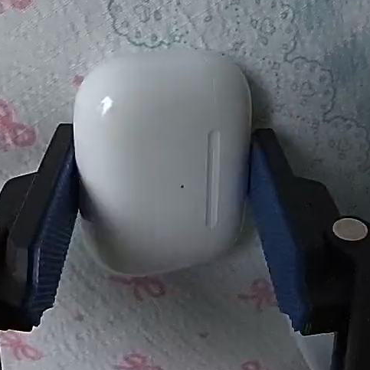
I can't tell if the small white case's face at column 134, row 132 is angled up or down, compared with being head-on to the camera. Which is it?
down
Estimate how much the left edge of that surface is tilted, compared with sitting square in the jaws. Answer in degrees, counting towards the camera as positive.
5
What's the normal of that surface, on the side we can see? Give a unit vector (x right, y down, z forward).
(0.13, 0.53, -0.84)
